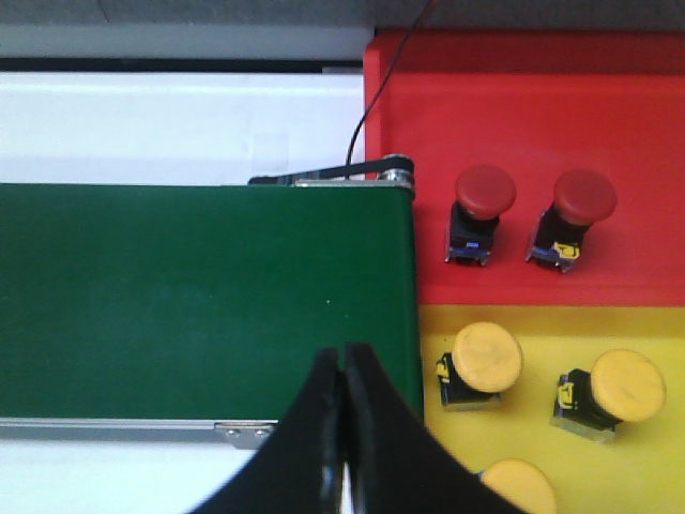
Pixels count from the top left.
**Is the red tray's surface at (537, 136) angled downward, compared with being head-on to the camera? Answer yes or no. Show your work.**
Normal (right, down, forward): (0.01, -0.46, -0.89)
Result: no

